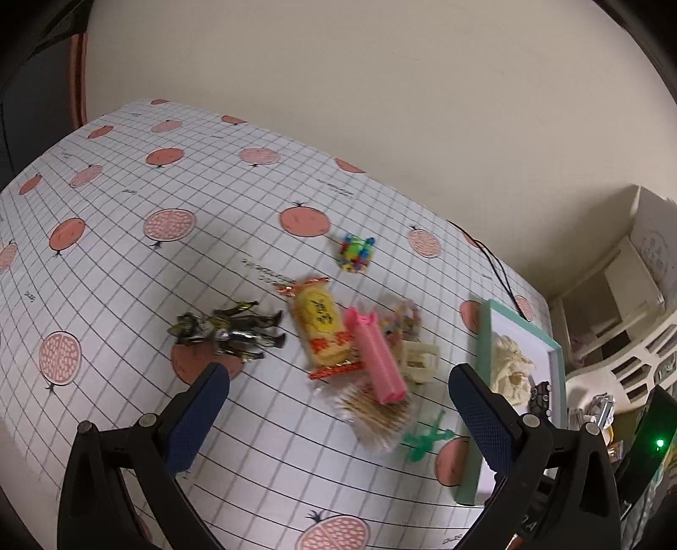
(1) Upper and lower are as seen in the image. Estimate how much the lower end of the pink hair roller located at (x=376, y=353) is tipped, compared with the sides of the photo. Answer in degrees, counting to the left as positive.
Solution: -22
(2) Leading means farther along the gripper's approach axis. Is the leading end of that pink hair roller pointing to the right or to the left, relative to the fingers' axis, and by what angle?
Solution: to the left by 14°
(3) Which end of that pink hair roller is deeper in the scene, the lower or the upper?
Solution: the upper end
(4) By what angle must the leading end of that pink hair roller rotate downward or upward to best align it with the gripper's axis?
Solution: turn it downward by 24°
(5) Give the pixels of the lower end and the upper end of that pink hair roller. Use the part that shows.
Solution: (x=395, y=402) and (x=355, y=304)
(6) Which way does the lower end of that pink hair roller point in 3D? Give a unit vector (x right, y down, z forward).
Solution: (0.23, 0.58, -0.79)
